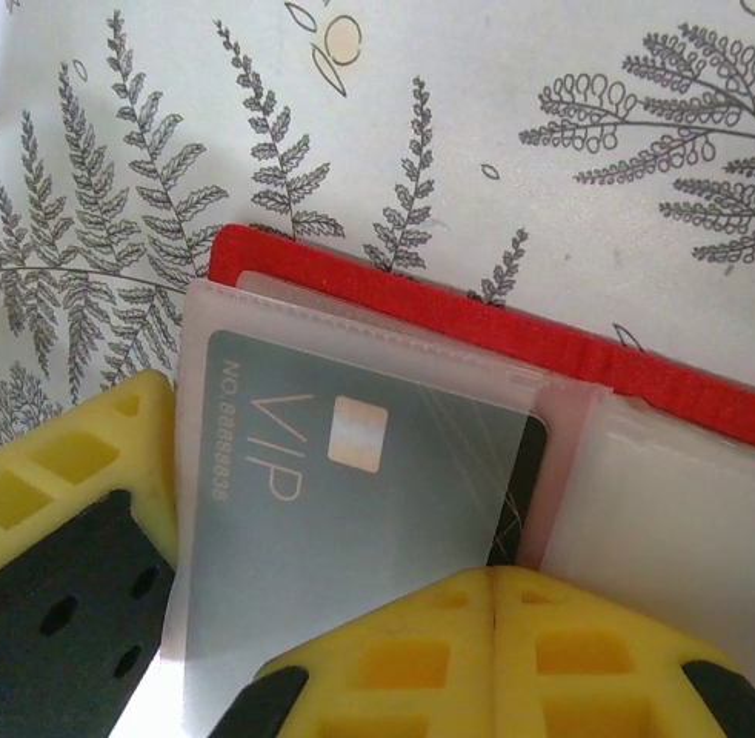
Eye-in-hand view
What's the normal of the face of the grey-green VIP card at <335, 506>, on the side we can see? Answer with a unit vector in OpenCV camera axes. (-0.41, 0.21, -0.89)
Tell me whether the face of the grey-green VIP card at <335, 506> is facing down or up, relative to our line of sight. down
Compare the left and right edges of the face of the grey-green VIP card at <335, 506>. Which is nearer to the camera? right
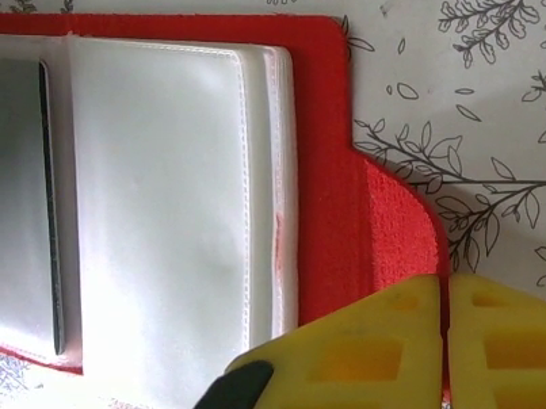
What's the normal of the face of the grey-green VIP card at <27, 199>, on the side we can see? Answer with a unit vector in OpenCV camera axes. (-0.65, 0.29, -0.70)
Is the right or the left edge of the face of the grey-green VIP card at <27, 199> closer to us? right
